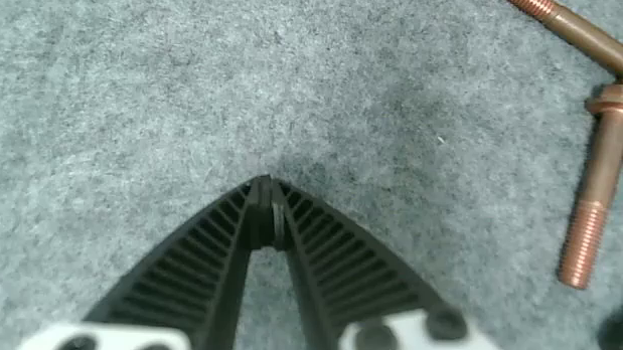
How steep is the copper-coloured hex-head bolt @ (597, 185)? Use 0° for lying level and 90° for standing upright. 3°
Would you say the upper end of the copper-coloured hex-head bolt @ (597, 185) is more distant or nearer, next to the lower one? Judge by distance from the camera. more distant
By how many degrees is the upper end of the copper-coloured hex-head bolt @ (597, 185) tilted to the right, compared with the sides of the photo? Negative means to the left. 13
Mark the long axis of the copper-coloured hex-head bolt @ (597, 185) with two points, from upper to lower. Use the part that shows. (620, 84) and (573, 287)
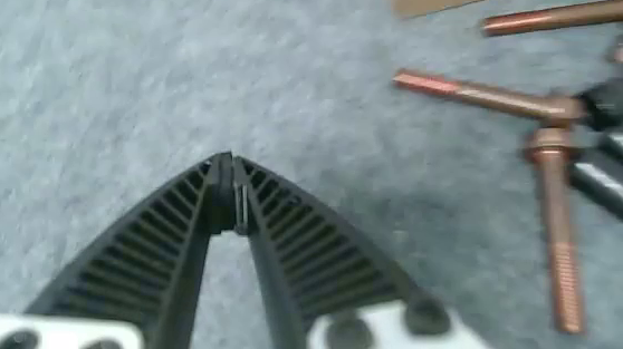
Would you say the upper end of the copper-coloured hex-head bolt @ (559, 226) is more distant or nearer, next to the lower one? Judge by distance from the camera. more distant
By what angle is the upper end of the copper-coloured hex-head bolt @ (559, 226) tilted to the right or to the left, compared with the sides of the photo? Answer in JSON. {"direction": "left", "degrees": 7}
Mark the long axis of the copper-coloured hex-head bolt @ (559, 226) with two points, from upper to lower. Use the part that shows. (547, 128) and (570, 333)
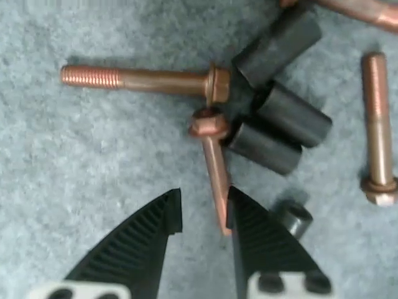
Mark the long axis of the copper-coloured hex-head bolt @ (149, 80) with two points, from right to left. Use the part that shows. (229, 86) and (60, 74)
